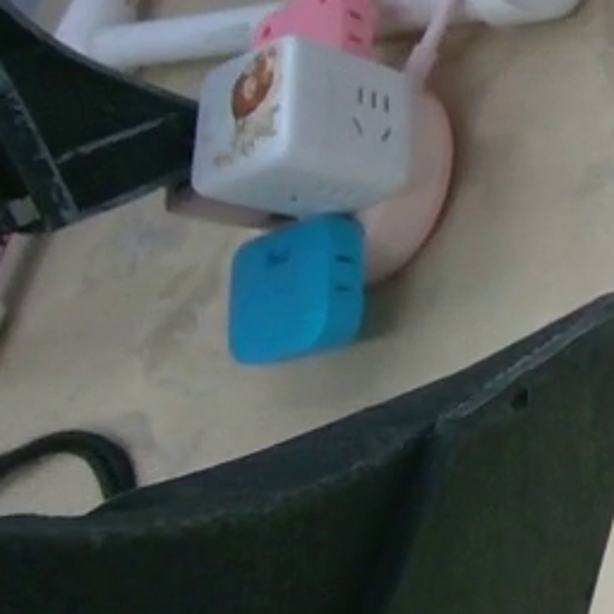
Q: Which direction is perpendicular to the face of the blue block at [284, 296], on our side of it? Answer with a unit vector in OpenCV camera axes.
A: [-0.76, -0.18, -0.63]
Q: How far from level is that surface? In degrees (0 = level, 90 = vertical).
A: 7 deg.
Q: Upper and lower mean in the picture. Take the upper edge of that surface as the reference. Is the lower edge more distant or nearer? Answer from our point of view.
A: Nearer.
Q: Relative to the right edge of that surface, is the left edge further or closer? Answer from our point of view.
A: Further.
